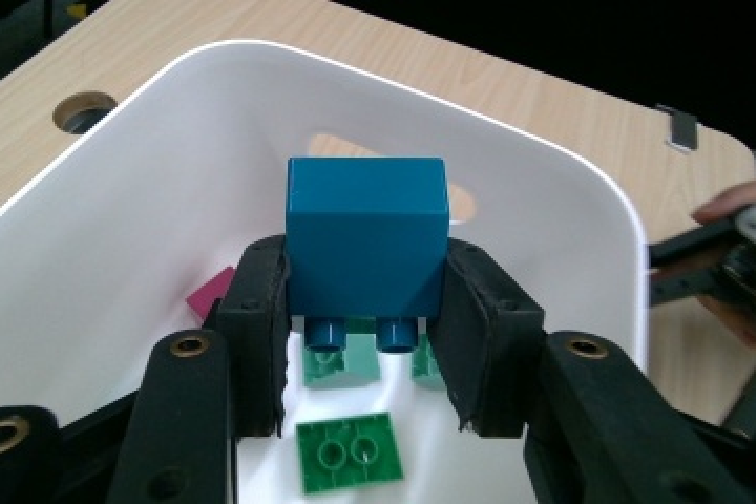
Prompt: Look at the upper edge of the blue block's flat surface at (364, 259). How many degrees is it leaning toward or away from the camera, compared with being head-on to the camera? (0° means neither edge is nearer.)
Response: 18° toward

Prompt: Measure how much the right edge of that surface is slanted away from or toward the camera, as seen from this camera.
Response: 4° away

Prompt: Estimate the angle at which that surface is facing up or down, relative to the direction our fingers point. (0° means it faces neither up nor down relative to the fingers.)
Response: 2° up

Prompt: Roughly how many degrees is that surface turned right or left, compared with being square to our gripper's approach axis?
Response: 1° left

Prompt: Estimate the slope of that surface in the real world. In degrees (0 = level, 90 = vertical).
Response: 49°

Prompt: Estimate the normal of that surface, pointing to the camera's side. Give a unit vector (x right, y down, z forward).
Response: [0.10, 0.29, -0.95]

